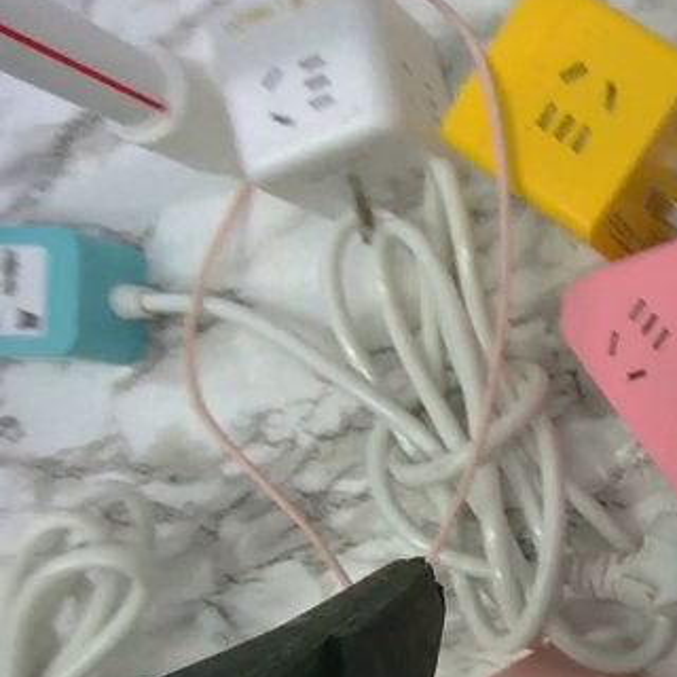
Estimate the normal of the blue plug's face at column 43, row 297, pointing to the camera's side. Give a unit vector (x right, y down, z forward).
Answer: x=-0.55, y=-0.11, z=-0.83
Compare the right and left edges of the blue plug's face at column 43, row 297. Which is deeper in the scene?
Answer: The left edge
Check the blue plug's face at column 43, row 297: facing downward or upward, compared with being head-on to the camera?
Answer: Upward
